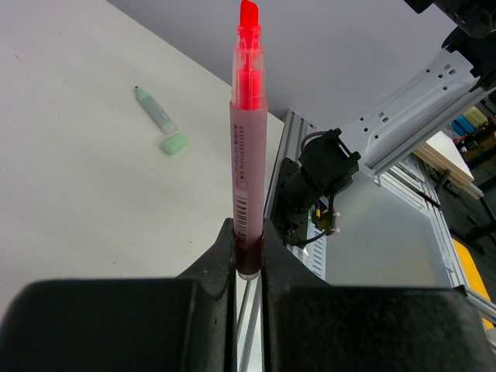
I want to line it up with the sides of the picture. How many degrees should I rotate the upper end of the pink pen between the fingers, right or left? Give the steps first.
Ends: upper (250, 0); lower (248, 279)
Result: 0°
